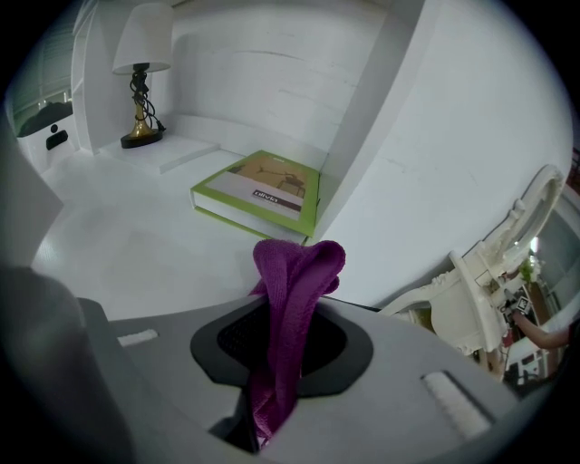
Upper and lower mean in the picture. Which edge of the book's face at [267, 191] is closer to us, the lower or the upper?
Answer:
Lower.
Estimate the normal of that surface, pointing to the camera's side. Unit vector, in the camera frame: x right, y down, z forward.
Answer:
[0.29, -0.65, -0.70]
